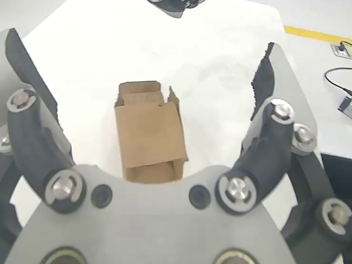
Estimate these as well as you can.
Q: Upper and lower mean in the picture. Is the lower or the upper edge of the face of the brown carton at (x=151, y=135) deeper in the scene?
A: the upper edge
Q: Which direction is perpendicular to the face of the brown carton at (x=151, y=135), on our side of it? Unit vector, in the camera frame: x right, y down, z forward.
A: x=0.10, y=-0.42, z=-0.90
